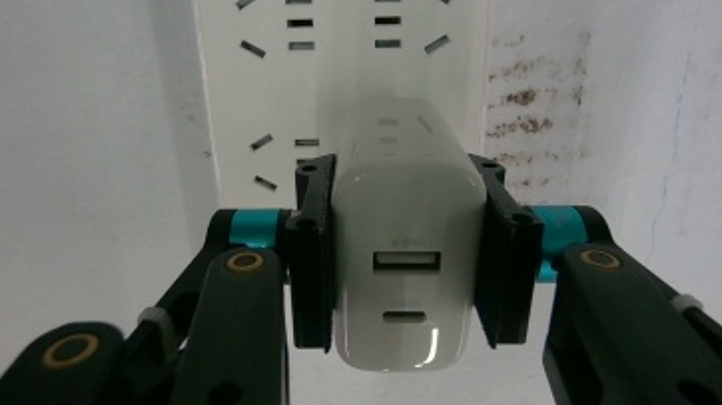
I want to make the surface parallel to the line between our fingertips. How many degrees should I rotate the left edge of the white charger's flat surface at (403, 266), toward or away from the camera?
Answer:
Turn it away from the camera by 1 degree
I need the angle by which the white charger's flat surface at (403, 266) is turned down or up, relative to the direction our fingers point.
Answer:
Down by 1 degree
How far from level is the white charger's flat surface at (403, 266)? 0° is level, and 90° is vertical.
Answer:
2 degrees
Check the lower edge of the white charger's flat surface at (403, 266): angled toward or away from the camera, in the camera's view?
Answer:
Away
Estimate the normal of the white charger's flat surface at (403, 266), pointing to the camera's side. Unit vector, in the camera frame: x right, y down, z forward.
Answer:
(0.05, 0.40, -0.91)
